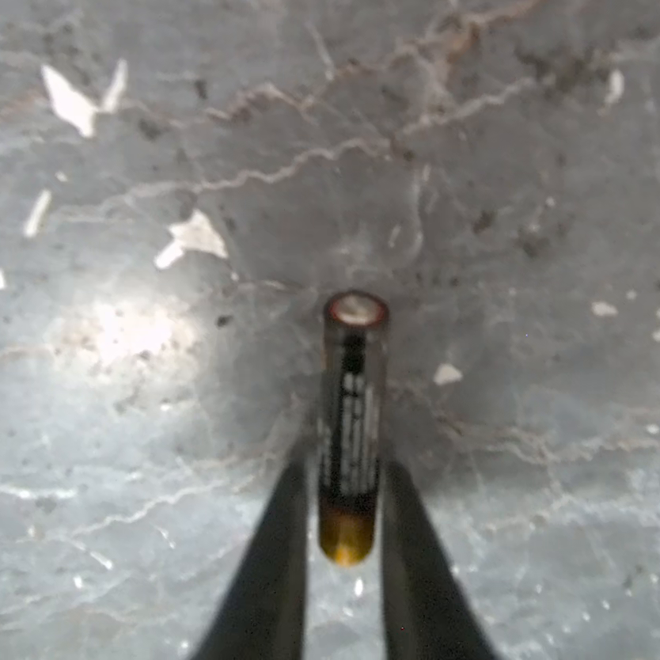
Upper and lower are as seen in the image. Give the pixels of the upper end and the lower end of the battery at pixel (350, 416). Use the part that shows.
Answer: (360, 290) and (339, 565)
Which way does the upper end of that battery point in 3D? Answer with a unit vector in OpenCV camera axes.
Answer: [0.06, -0.89, -0.45]
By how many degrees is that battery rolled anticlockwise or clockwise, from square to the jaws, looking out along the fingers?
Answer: Clockwise by 4 deg.
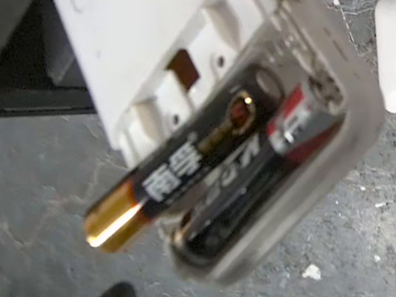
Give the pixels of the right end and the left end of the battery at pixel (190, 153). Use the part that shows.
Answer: (275, 78) and (88, 243)
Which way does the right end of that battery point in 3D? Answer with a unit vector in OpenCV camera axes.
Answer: [0.67, -0.57, -0.47]
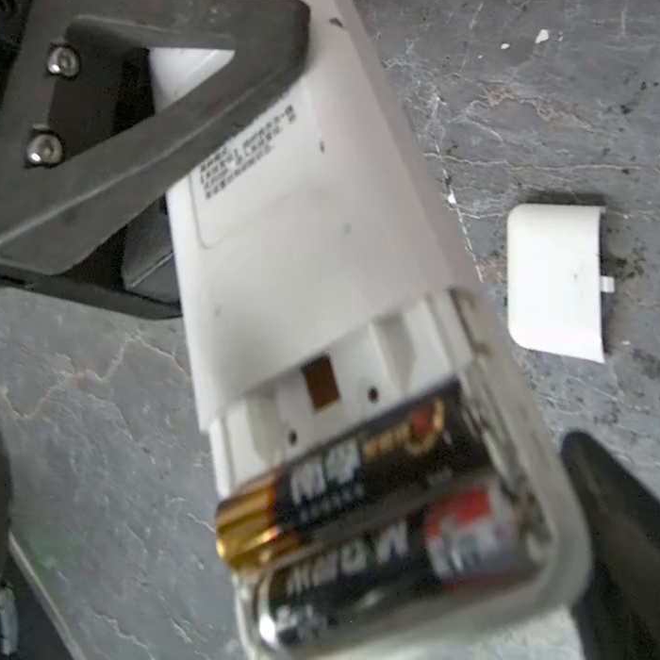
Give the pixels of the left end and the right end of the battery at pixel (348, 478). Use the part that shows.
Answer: (215, 543) and (474, 416)
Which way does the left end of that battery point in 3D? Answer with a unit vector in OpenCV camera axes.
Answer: [-0.80, 0.42, 0.43]
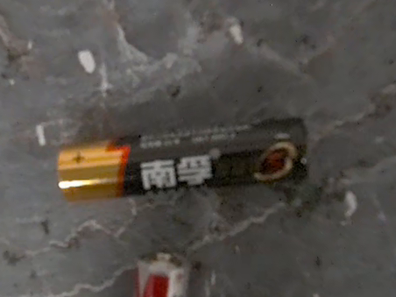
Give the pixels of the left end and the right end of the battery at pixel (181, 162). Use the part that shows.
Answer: (57, 176) and (307, 147)
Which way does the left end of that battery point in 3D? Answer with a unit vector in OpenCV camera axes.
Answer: [-0.99, 0.11, 0.06]
